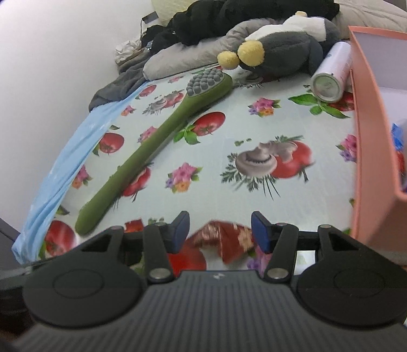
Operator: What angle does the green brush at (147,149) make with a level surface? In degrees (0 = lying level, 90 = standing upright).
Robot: 1°.
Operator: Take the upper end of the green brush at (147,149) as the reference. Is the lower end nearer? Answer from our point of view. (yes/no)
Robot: Yes.
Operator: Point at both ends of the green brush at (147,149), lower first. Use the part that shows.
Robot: (79,235) and (226,72)
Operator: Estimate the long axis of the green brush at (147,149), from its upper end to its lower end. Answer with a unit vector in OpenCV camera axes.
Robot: [-0.59, 0.76, -0.28]
